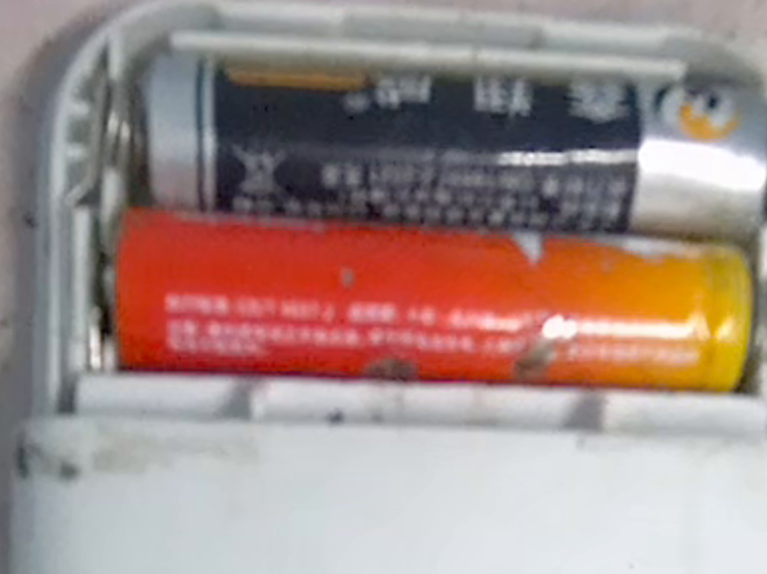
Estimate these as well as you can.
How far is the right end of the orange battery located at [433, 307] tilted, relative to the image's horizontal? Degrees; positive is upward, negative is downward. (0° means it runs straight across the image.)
-2
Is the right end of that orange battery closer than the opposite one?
no
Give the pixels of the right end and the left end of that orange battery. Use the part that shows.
[752, 320] and [115, 296]
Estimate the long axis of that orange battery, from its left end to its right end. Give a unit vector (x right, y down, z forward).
[0.99, 0.03, 0.14]
